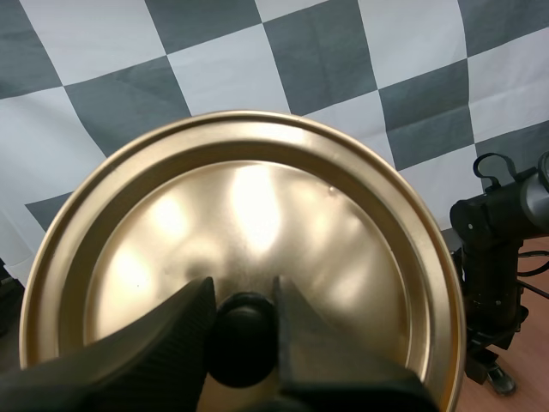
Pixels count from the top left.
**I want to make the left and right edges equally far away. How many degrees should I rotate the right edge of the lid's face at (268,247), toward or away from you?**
turn it away from me by 2 deg

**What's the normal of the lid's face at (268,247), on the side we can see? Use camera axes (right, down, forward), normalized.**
[-0.01, -0.13, -0.99]

